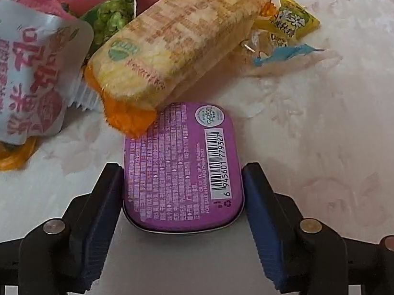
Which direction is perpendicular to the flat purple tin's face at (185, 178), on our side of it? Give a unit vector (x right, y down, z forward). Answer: (-0.01, -0.42, -0.91)
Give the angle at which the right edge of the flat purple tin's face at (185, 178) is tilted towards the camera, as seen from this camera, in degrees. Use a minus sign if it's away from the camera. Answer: 3
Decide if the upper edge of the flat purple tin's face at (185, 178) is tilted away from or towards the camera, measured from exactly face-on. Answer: away
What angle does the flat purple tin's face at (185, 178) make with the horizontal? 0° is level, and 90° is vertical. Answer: 2 degrees
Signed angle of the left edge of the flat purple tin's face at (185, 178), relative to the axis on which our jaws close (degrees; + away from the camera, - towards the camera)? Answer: 3
